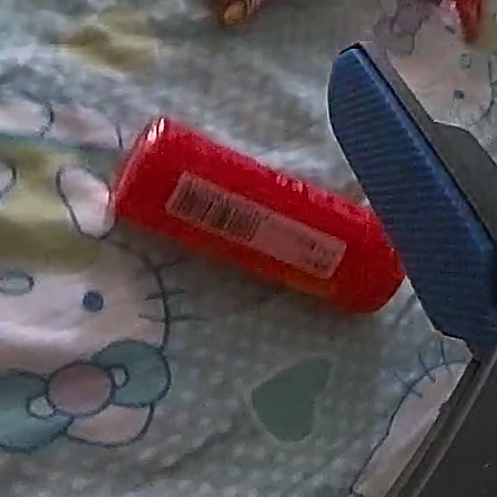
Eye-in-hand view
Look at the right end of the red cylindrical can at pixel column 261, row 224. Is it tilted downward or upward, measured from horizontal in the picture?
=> down
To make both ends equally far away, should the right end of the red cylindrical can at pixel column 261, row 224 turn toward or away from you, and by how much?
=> turn it toward me by 20°
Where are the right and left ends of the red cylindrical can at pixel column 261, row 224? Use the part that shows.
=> column 401, row 285 and column 123, row 155
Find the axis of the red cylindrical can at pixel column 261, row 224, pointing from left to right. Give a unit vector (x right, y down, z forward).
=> [0.84, 0.43, 0.33]
